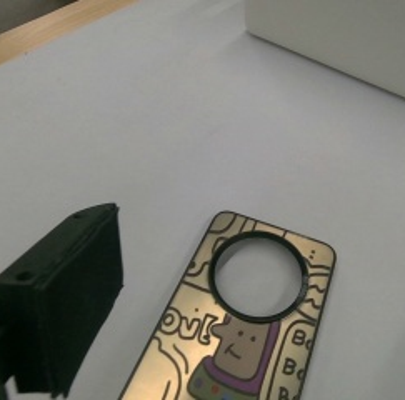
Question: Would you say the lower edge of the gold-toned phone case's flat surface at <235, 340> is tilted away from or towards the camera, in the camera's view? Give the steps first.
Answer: Normal (right, down, forward): x=-0.06, y=-0.60, z=-0.80
Result: towards

